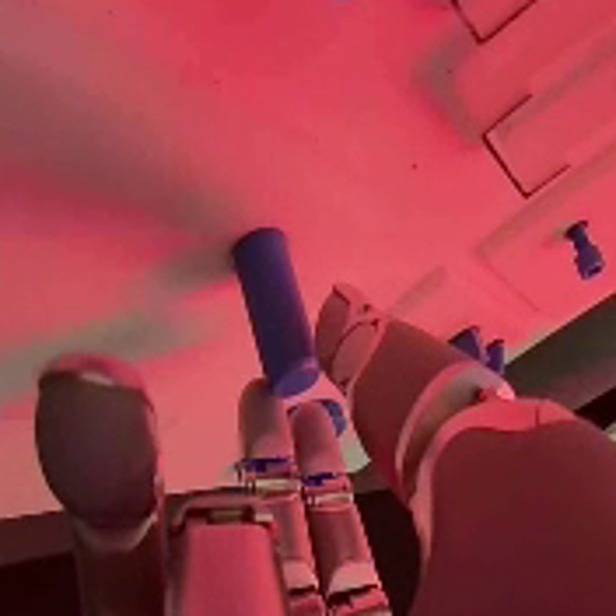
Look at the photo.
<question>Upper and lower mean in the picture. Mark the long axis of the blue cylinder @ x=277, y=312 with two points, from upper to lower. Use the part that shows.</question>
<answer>x=255, y=230 and x=300, y=393</answer>
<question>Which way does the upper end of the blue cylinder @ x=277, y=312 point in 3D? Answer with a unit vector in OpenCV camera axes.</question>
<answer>x=-0.30, y=-0.78, z=0.54</answer>
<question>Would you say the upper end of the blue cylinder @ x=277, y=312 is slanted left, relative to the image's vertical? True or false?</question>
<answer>True.</answer>
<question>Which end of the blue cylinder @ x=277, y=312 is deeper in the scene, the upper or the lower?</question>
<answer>The upper end.</answer>
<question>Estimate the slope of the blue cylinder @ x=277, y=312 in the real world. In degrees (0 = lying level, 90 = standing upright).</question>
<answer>86 degrees.</answer>
